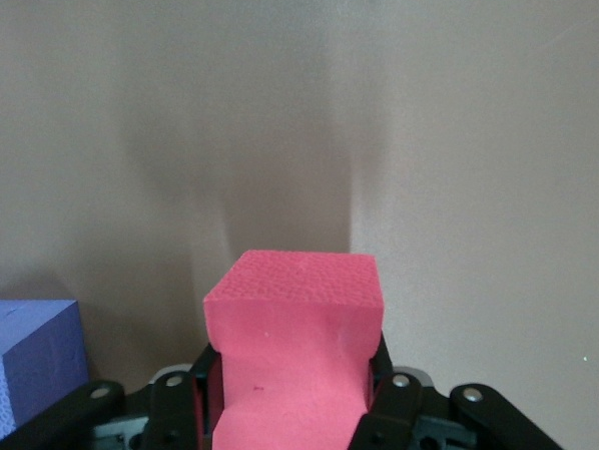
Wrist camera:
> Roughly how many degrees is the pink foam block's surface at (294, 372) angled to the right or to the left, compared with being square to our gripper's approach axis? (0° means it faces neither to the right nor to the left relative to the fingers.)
2° left
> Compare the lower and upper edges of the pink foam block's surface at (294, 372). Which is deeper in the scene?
lower
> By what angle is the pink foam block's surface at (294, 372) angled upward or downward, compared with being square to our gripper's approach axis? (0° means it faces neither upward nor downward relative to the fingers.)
6° down
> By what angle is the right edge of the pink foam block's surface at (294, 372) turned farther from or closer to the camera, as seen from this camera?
7° closer
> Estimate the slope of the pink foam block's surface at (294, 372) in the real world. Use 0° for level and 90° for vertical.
4°
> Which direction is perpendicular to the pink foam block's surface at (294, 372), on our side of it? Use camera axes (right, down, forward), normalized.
x=-0.10, y=0.22, z=-0.97
